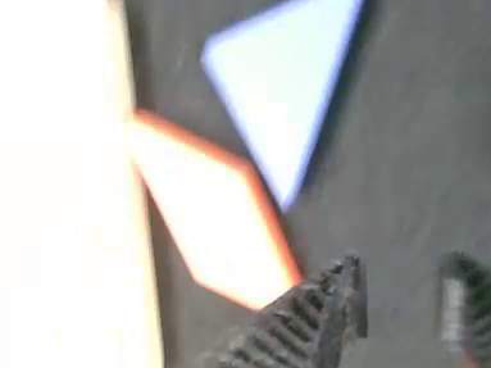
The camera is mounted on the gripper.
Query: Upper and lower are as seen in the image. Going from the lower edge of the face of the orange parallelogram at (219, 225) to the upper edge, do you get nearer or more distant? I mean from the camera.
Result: Nearer.
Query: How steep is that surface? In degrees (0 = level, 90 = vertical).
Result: 5 deg.
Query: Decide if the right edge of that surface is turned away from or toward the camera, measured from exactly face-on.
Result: Toward.
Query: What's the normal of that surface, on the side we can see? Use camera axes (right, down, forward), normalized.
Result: x=-0.34, y=0.33, z=-0.88
